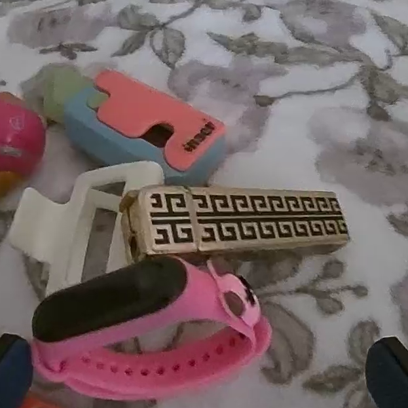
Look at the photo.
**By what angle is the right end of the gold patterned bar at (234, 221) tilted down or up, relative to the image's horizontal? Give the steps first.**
Ends: right (349, 218); left (119, 224)
Result: up by 1 degree

